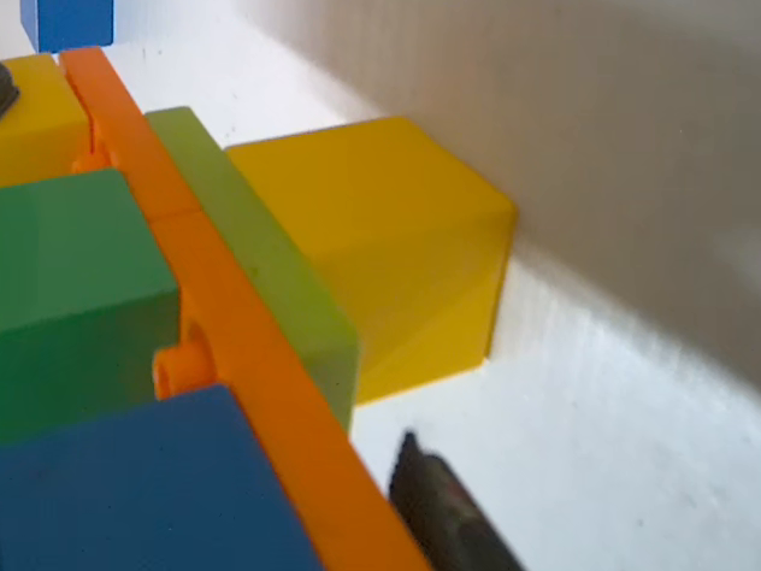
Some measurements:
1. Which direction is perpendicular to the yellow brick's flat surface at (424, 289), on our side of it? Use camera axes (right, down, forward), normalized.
(0.38, 0.62, -0.69)
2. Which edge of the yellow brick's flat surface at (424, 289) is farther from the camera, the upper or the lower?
Lower
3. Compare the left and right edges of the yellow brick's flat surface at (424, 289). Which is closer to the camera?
Left
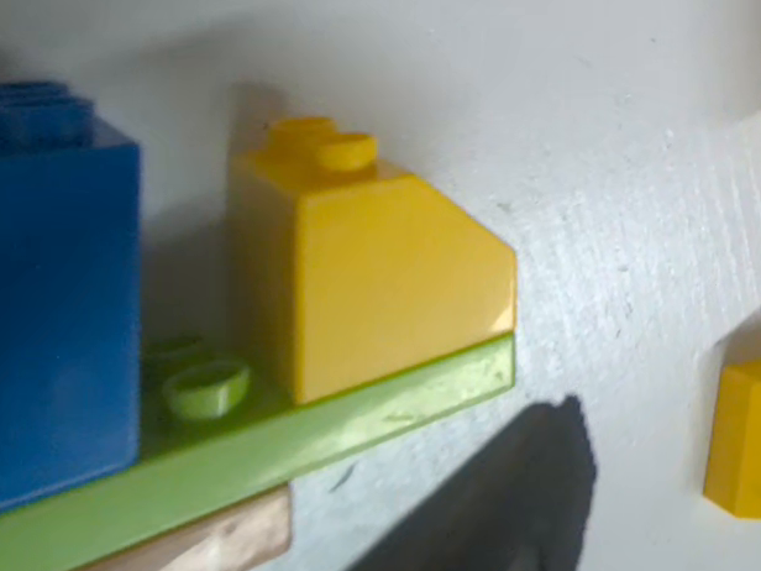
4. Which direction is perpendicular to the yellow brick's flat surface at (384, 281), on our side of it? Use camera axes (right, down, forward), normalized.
(0.36, 0.27, -0.89)
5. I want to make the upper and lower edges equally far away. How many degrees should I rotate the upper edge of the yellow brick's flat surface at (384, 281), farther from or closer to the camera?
Turn it 16 degrees farther from the camera
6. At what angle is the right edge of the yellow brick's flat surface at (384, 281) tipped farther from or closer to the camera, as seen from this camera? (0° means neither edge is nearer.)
22 degrees farther
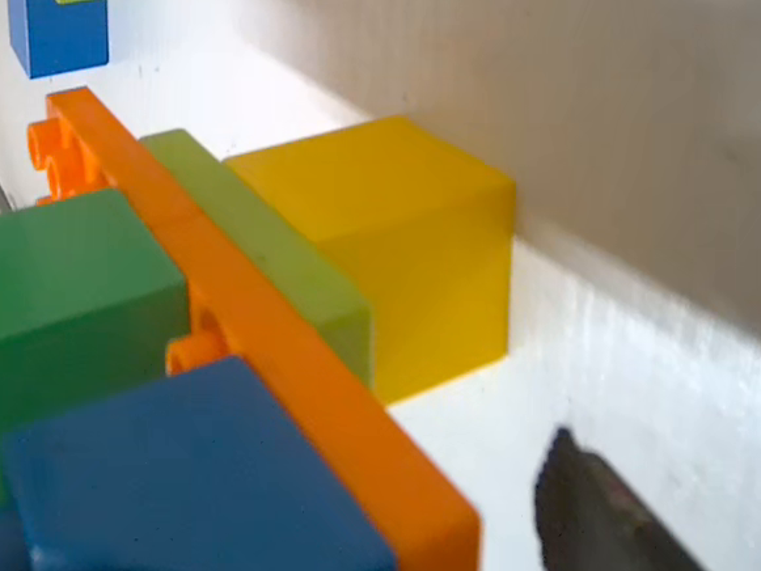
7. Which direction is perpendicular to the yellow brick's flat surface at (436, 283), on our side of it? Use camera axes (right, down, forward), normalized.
(0.45, 0.49, -0.75)
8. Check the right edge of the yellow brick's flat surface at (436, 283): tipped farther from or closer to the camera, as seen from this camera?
Farther
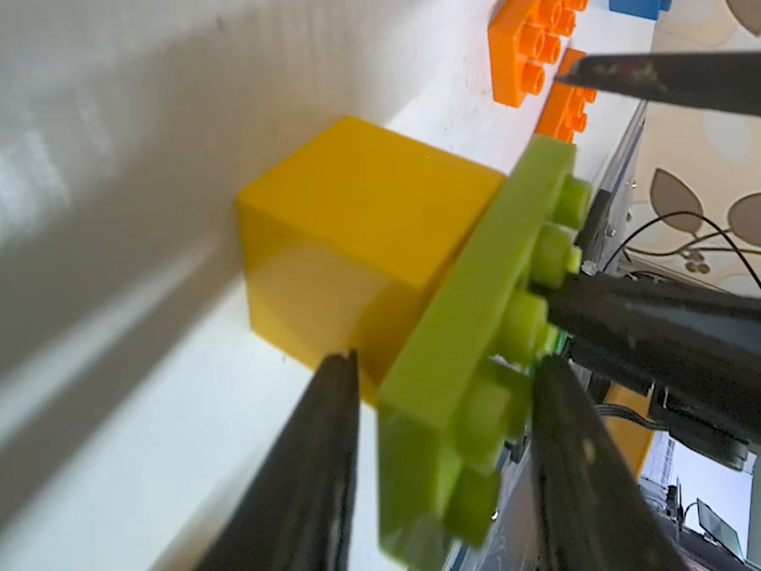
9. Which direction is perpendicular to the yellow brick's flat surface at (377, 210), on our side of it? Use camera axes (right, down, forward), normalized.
(0.00, -0.65, -0.76)
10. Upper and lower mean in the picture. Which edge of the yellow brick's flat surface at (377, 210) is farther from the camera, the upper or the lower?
Upper
